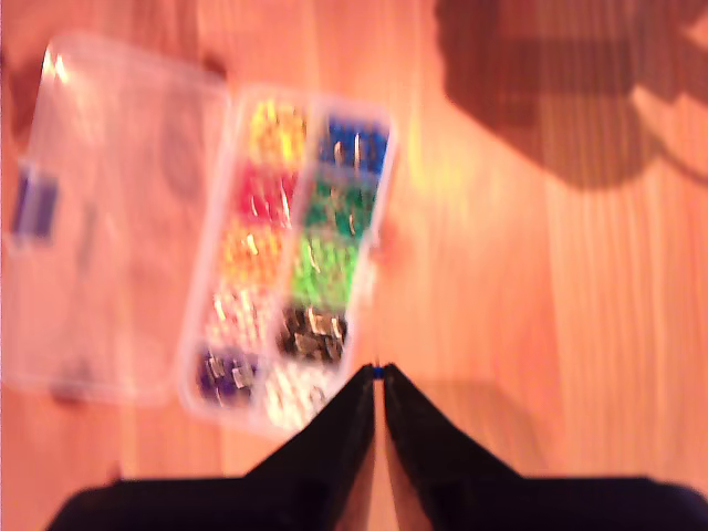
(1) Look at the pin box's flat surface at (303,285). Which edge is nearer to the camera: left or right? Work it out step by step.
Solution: Normal (right, down, forward): [-0.25, -0.04, -0.97]
Result: The right edge.
